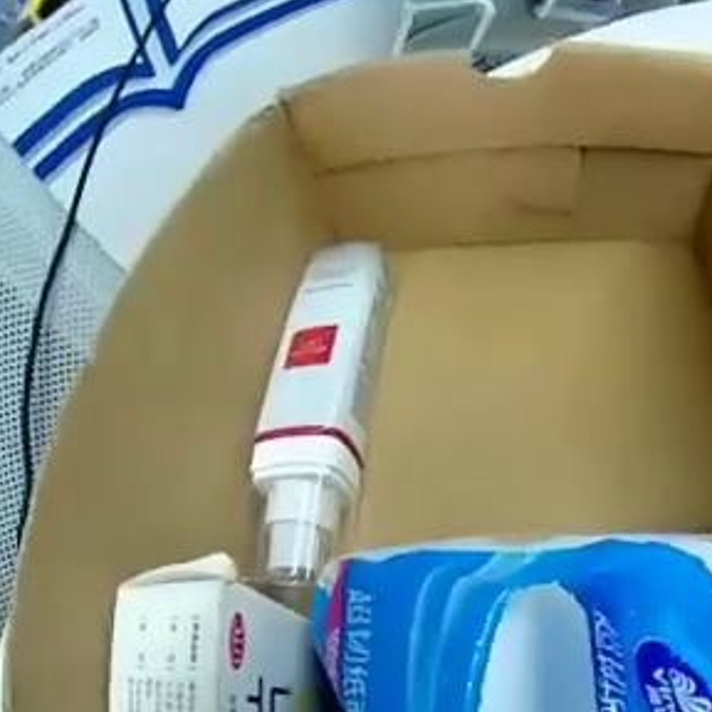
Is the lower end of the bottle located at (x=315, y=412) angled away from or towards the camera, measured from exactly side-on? Towards the camera.
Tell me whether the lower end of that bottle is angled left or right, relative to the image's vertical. Left.
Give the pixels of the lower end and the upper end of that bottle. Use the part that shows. (x=294, y=586) and (x=356, y=242)
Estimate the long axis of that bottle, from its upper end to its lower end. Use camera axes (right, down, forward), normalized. [-0.13, 0.82, -0.56]
